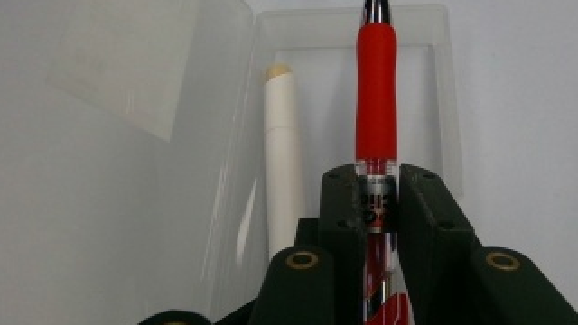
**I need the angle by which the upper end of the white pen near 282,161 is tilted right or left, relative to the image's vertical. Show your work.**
Ends: upper 279,64; lower 286,258
Result: left by 2 degrees

